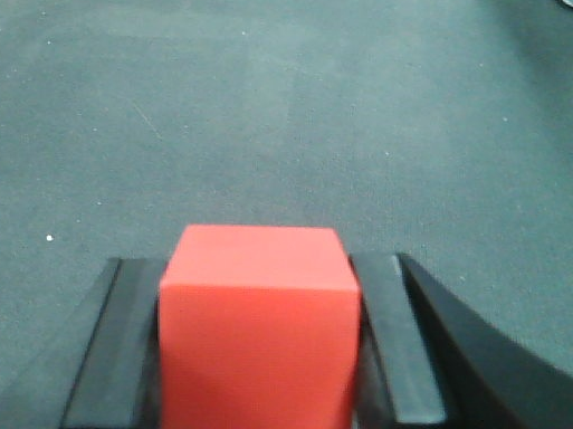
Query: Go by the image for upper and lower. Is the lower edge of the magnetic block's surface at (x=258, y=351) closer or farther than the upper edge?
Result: Farther
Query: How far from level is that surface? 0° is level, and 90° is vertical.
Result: 64°
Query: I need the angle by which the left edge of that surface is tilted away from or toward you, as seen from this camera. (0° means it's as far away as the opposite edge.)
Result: 3° toward
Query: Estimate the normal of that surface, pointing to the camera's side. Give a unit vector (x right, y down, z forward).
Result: [0.09, 0.37, -0.92]
